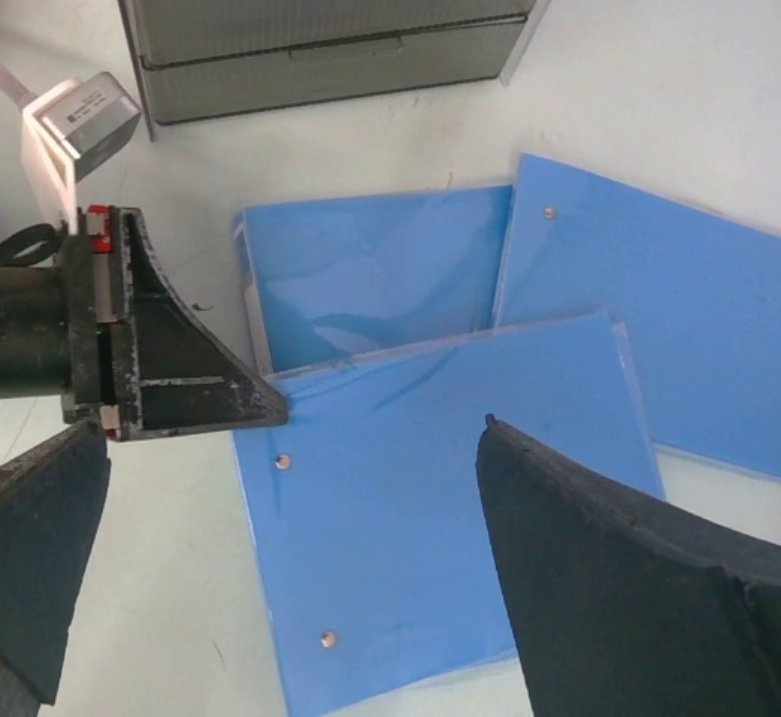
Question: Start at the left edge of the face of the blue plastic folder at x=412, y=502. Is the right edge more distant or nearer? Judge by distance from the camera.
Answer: more distant

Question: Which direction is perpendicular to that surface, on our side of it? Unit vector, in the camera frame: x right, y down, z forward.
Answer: [0.29, -0.17, -0.94]

